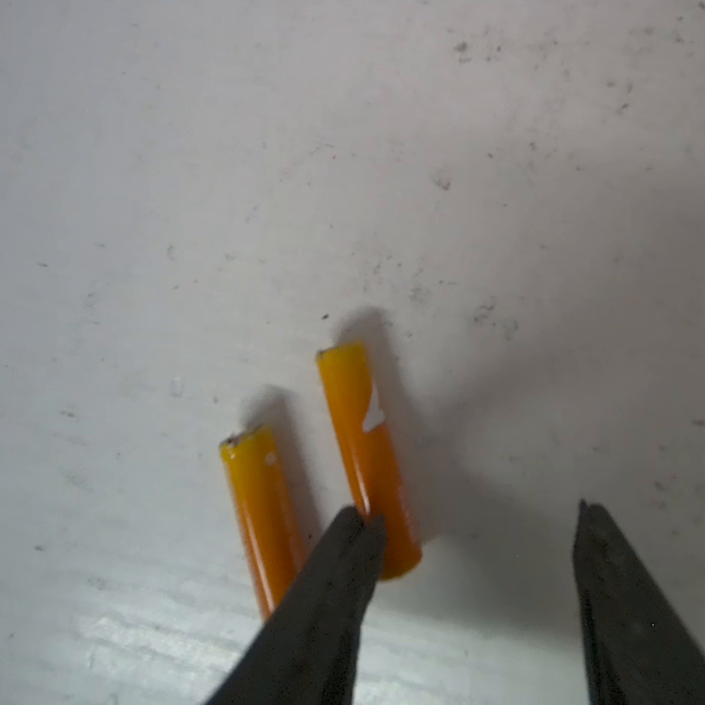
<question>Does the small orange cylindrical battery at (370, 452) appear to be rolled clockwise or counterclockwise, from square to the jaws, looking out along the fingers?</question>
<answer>counterclockwise</answer>
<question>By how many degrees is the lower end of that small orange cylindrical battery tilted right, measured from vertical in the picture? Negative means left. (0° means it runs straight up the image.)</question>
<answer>19</answer>
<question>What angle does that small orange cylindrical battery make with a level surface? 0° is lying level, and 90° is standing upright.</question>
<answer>1 degree</answer>
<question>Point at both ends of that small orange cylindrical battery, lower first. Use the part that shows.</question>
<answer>(410, 569) and (333, 346)</answer>
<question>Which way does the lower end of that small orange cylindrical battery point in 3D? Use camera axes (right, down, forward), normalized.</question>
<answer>(0.36, 0.93, 0.00)</answer>
